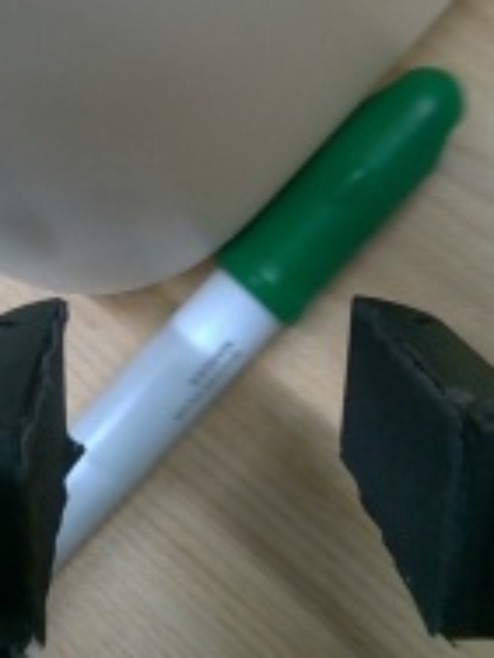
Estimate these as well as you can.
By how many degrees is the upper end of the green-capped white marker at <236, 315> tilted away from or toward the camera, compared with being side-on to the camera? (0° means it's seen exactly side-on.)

Away from the camera by 2°.

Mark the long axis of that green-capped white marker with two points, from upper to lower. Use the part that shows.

<448, 74> and <33, 542>

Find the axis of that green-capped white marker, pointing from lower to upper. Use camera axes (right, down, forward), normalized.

x=0.66, y=-0.75, z=0.02

